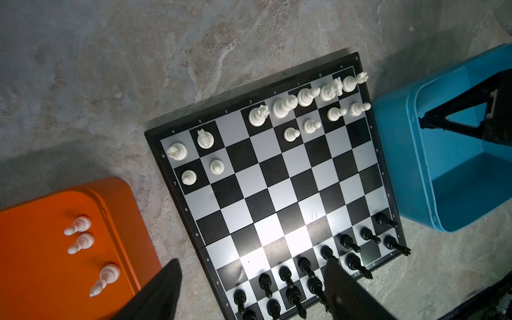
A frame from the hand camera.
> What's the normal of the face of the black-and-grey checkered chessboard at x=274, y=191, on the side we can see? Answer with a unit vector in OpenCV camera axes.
(0.19, 0.06, -0.98)
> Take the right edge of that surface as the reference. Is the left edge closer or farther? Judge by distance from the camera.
Closer.
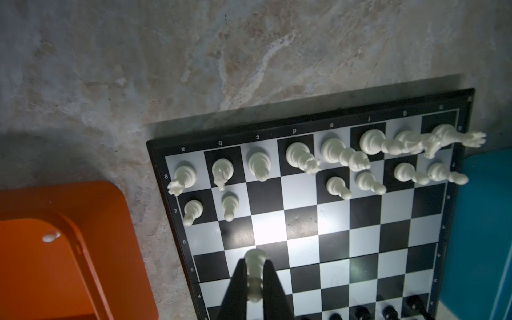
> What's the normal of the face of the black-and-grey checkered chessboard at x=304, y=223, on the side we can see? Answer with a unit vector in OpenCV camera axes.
(0.07, 0.25, -0.97)
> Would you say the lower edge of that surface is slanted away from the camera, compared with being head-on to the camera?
Yep.
